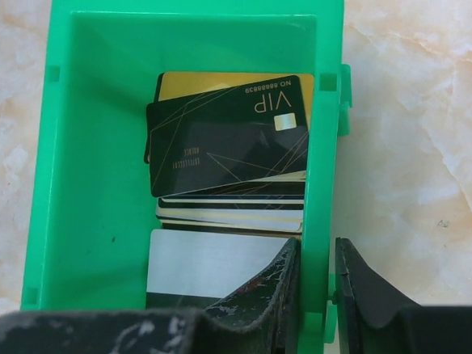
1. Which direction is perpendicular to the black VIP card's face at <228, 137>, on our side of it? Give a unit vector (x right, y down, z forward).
x=-0.34, y=-0.09, z=-0.94
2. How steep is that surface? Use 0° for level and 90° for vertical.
0°
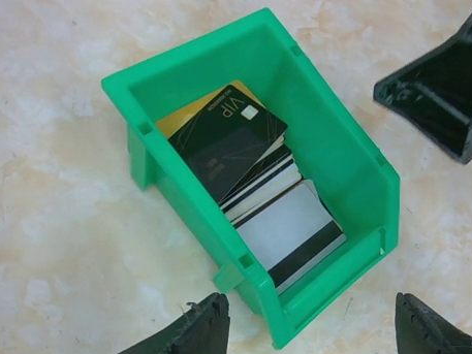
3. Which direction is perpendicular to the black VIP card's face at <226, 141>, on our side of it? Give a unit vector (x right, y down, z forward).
x=0.13, y=-0.42, z=-0.90
